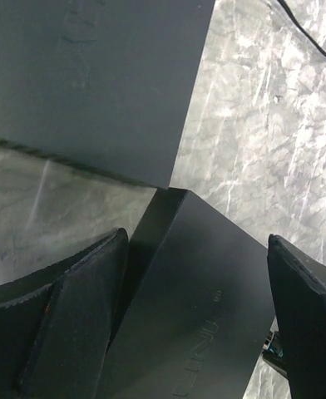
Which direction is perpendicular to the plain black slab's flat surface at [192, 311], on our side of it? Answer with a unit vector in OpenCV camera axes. (0.57, 0.10, -0.82)
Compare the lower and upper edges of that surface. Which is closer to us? The upper edge
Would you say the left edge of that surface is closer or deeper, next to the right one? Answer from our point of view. Closer
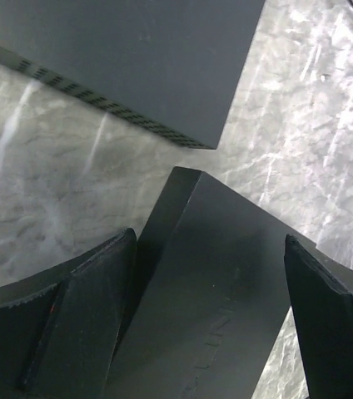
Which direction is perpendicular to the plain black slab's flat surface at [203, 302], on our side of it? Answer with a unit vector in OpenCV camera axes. (0.49, 0.18, -0.85)
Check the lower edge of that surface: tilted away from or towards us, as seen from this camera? Away
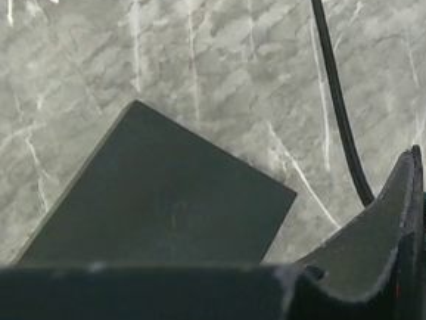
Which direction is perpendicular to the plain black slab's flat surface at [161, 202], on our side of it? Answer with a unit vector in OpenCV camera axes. (0.29, -0.04, -0.96)
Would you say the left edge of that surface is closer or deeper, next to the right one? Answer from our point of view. Closer
